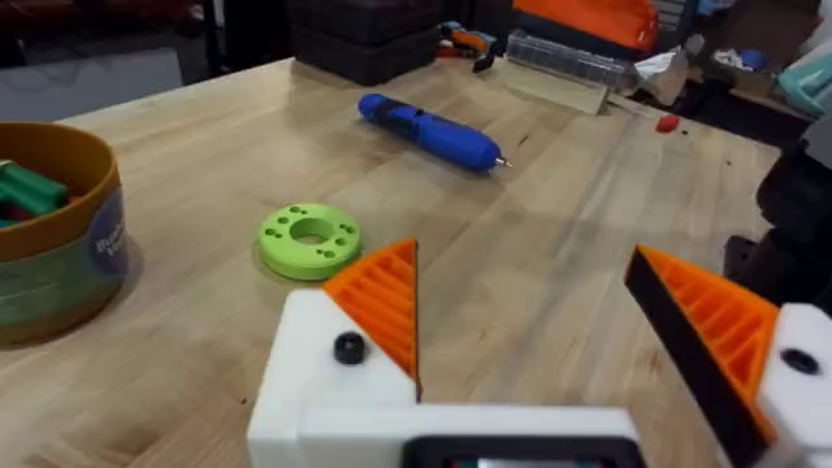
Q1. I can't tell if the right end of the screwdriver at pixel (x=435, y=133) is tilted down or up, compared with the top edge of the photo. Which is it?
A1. Down.

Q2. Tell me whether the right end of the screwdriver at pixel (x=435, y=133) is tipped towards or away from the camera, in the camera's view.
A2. Towards.

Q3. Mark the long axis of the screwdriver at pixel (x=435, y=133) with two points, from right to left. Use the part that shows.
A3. (x=509, y=166) and (x=359, y=100)

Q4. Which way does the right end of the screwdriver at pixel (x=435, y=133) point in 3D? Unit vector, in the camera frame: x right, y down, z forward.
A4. x=0.79, y=0.44, z=-0.42

